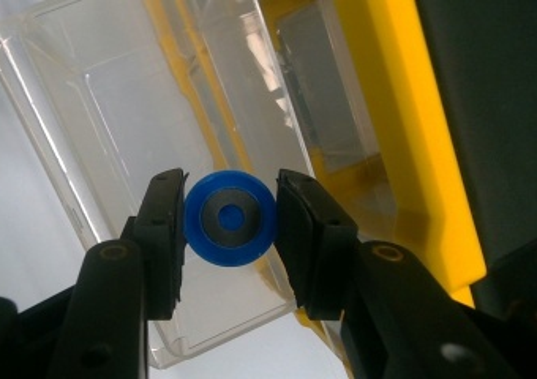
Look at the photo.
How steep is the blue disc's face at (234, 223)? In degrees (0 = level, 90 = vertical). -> 16 degrees.
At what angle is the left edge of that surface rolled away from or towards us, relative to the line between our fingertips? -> 0 degrees.
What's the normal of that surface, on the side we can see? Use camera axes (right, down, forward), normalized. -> (0.19, -0.06, -0.98)
